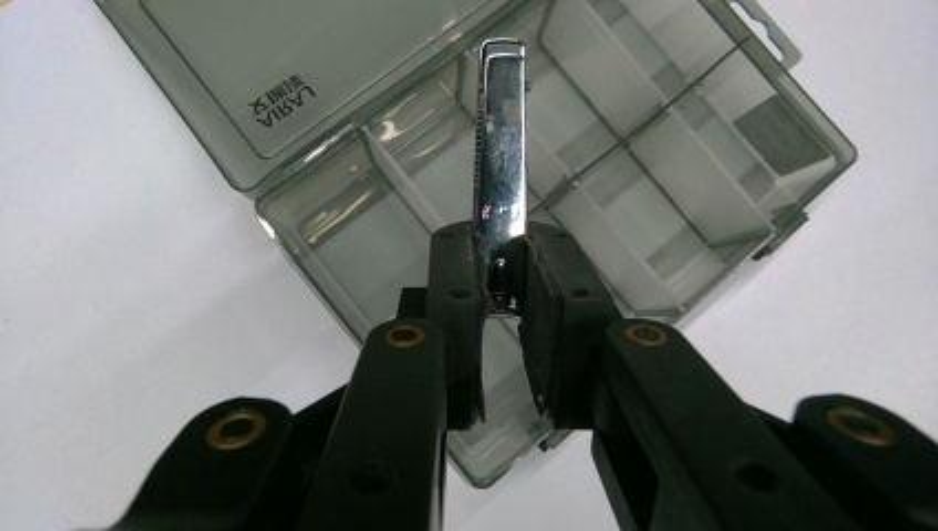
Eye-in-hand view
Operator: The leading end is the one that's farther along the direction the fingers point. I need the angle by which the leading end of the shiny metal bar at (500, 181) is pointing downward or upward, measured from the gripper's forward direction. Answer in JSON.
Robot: {"direction": "up", "degrees": 73}
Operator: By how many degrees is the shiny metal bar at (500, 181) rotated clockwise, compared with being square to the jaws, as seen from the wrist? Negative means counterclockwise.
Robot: 0
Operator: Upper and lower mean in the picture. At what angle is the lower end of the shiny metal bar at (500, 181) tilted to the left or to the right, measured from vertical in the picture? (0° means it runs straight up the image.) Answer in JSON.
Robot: {"direction": "none", "degrees": 0}
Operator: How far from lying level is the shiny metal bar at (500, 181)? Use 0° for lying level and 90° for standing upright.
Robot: 7 degrees
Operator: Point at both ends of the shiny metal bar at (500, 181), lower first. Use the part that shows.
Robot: (499, 312) and (501, 38)
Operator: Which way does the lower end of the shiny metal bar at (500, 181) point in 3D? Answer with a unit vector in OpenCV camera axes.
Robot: x=-0.01, y=1.00, z=0.01
